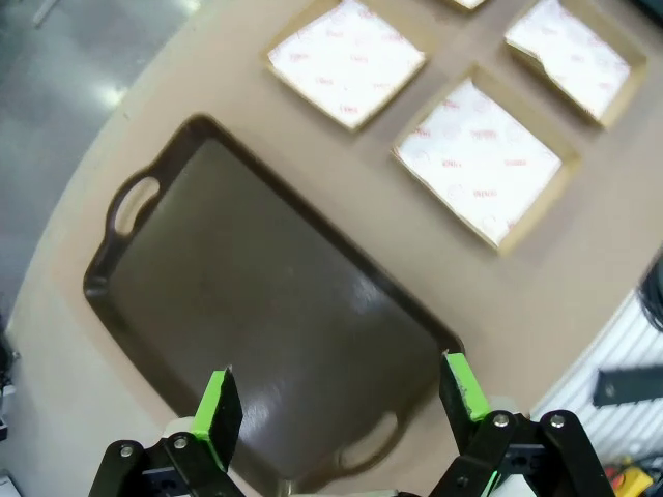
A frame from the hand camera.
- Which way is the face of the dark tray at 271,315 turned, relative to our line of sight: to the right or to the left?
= Left
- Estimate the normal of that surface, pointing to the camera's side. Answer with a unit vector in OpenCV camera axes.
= [-0.20, 0.00, -0.98]
